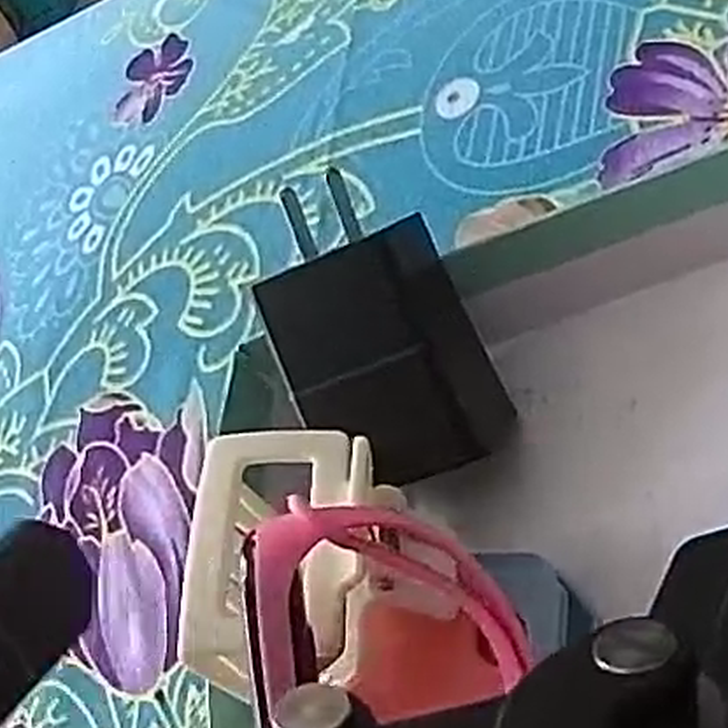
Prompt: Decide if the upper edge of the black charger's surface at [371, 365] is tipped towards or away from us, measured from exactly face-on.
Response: Towards

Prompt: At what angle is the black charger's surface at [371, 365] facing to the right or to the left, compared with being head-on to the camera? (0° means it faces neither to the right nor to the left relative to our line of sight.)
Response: Left by 25 deg

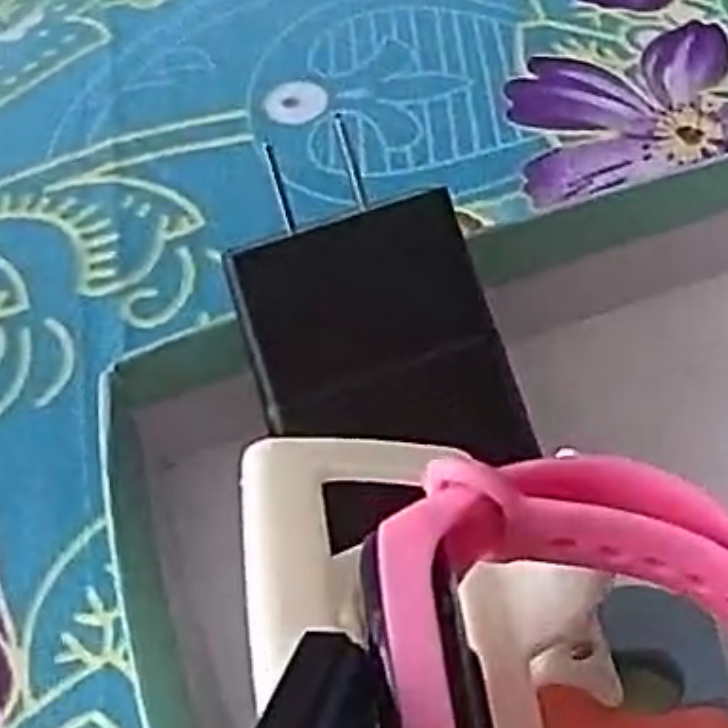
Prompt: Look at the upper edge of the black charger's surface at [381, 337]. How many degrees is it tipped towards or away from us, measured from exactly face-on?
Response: Towards by 2 deg

